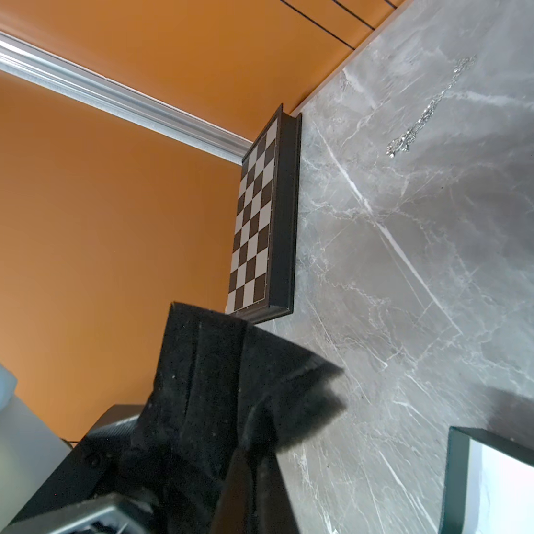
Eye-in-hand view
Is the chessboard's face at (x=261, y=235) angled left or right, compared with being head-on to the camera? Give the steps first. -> Normal (right, down, forward): (-0.87, -0.22, -0.43)
Result: left
